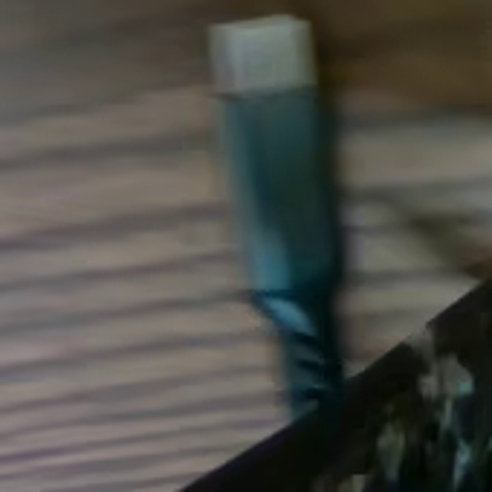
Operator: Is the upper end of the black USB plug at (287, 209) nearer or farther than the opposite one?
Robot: Nearer.
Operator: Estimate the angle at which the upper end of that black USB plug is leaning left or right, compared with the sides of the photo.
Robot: 9° left.
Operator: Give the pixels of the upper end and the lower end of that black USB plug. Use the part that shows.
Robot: (258, 18) and (317, 408)
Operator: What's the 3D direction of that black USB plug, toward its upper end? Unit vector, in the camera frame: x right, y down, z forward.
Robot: [-0.18, -0.87, -0.46]
